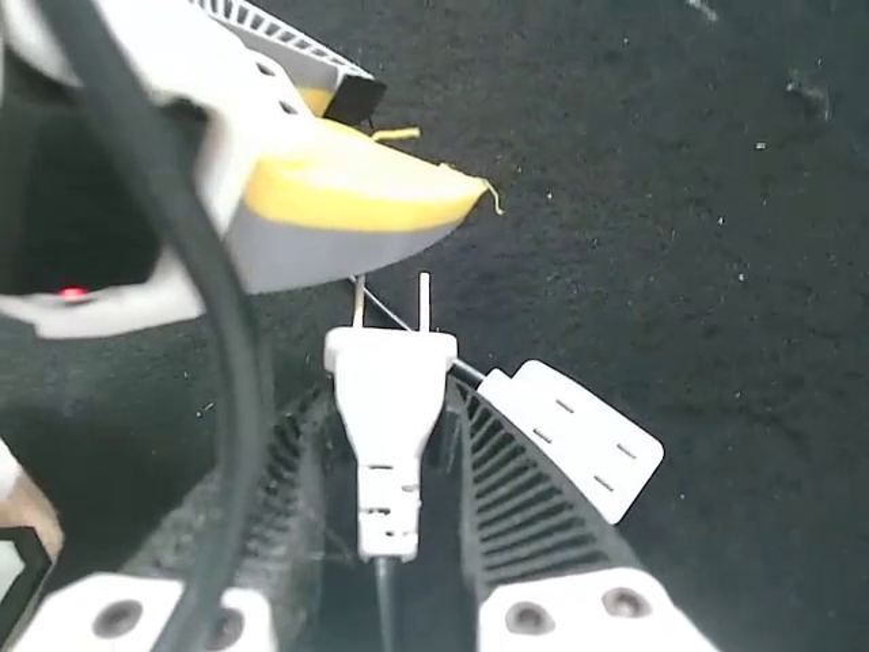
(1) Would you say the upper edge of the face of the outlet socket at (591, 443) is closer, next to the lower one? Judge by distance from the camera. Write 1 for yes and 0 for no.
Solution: 0
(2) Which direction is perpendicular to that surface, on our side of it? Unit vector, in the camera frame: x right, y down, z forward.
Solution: [-0.02, -0.39, -0.92]
